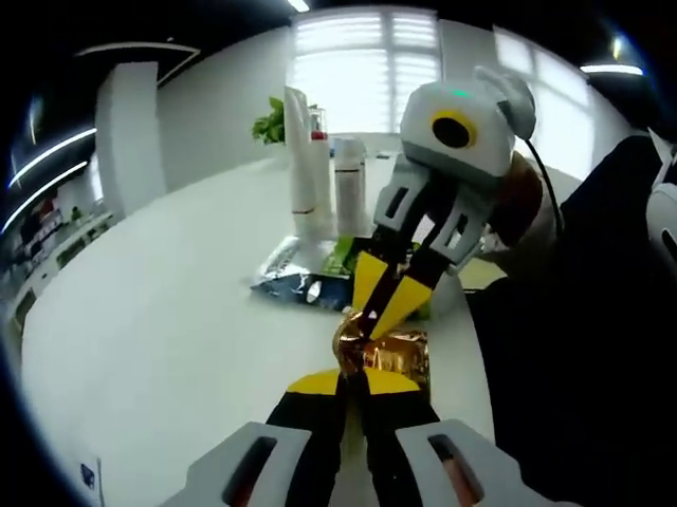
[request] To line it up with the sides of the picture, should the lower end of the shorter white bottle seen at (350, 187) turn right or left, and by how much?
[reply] Turn it left by 1 deg.
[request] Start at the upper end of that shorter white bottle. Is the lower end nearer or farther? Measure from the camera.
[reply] Farther.
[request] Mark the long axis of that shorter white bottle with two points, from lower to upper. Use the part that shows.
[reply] (352, 236) and (349, 138)
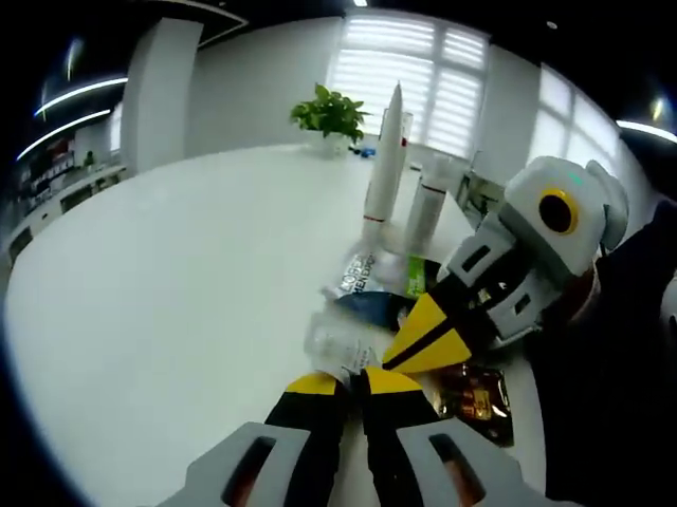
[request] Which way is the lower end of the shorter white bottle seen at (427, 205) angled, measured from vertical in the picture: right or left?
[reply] Left.
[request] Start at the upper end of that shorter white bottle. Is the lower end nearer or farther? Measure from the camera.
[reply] Farther.
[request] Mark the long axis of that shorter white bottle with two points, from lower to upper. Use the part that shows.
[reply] (412, 255) and (440, 154)
